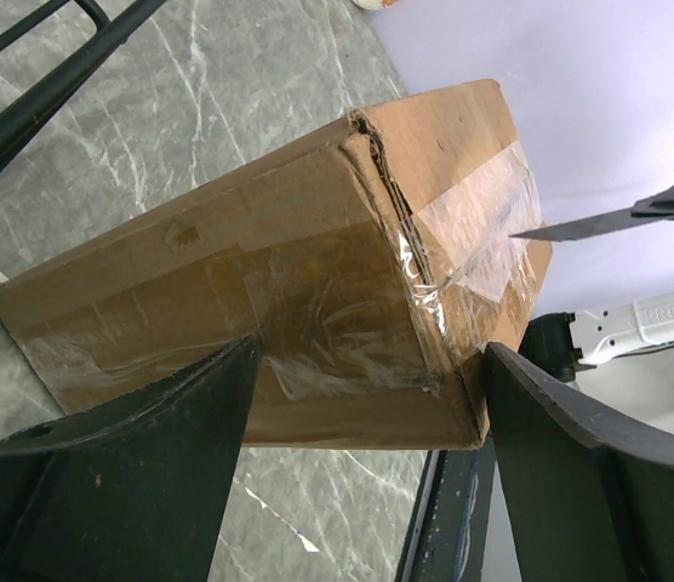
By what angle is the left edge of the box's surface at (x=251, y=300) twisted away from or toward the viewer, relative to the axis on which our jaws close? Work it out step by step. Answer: Normal (right, down, forward): [-0.49, 0.41, -0.77]
Line between the fingertips: [0.99, 0.01, -0.11]
Result: Away by 23 degrees
